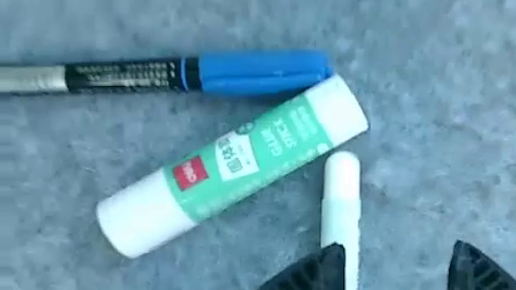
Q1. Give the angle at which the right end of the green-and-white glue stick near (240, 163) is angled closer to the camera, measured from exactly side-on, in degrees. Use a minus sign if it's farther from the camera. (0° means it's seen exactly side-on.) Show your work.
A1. Ends: right (356, 99); left (107, 237)
Axis, left to right (right, down, forward): [0.87, -0.50, -0.06]
Result: 6

